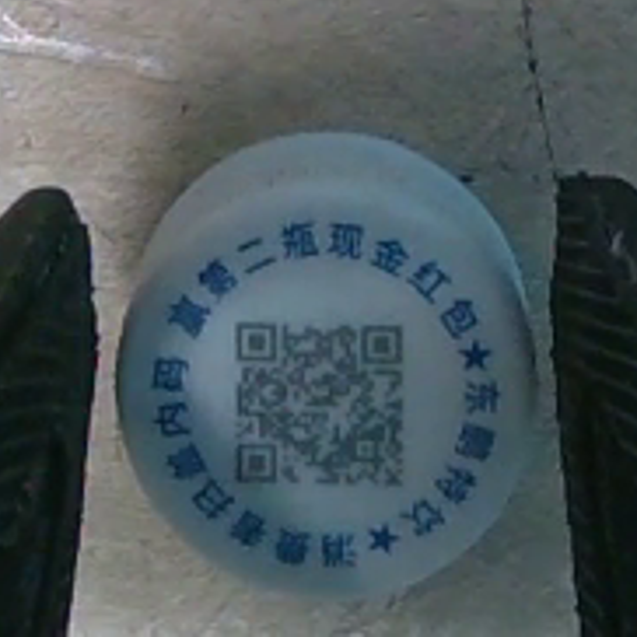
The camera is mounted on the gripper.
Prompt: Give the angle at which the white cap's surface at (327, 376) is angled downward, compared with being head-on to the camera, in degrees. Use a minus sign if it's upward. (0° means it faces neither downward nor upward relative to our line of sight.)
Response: 22

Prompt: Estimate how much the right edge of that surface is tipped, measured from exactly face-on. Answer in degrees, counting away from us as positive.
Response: 1

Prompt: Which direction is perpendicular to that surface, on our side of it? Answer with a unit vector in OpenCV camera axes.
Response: x=0.00, y=0.34, z=-0.94

